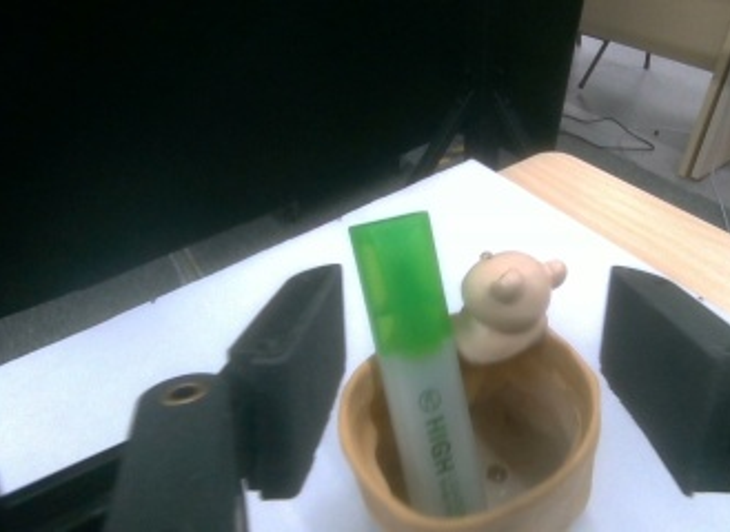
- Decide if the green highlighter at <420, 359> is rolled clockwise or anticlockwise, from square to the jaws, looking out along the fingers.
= anticlockwise
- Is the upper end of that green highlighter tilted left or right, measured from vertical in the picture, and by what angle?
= 12 degrees left
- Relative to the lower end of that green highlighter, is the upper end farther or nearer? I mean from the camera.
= nearer
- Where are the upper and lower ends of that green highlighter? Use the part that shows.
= <390, 217> and <453, 516>
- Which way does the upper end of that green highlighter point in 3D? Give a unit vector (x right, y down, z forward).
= [-0.21, -0.97, -0.11]
